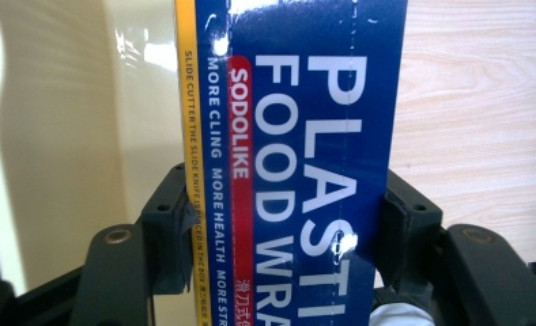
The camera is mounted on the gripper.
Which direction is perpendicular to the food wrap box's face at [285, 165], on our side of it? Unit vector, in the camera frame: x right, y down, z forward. (0.12, 0.22, -0.97)
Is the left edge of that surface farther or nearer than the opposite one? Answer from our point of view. Nearer
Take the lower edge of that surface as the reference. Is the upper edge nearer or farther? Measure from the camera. Nearer
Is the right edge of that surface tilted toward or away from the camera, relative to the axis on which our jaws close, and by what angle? Away from the camera by 3 degrees
